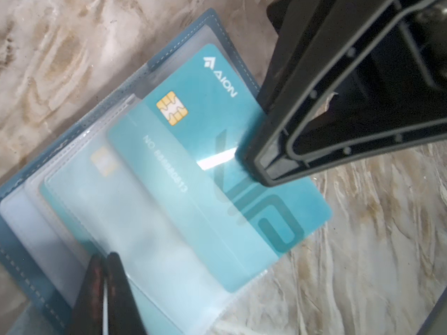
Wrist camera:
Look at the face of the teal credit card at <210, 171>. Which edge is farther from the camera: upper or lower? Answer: the lower edge
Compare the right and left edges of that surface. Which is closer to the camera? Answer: the left edge
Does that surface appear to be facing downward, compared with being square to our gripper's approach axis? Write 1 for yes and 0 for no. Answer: 0
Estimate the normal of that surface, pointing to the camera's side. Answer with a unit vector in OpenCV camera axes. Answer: (0.45, 0.12, -0.89)
